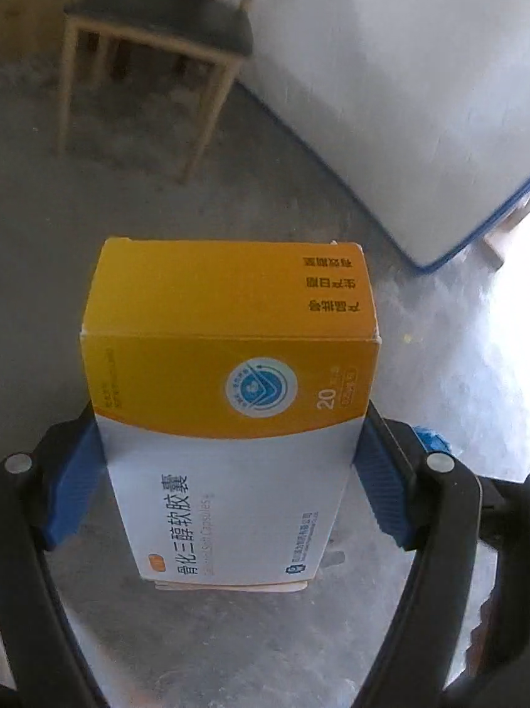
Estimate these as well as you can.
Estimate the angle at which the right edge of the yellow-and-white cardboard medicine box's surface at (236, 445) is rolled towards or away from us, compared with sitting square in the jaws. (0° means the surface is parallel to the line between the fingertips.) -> Towards by 1 deg
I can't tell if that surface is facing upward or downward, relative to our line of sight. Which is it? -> Down
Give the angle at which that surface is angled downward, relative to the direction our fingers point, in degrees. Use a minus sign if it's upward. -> 3
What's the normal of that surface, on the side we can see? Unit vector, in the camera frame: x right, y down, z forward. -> [0.08, 0.46, -0.88]
